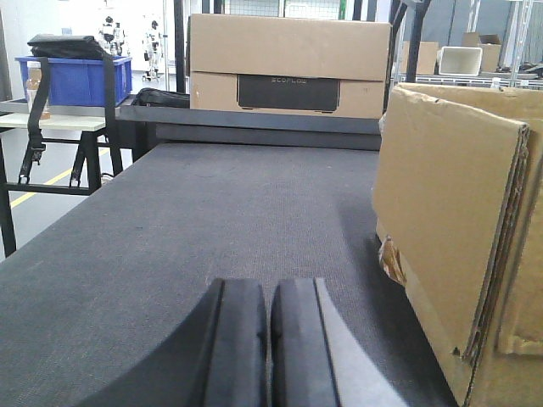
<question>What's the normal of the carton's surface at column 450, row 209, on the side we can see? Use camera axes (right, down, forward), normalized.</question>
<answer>x=-1.00, y=-0.07, z=0.01</answer>
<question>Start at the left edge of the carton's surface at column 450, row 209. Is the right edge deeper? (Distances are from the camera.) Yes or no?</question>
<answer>No</answer>
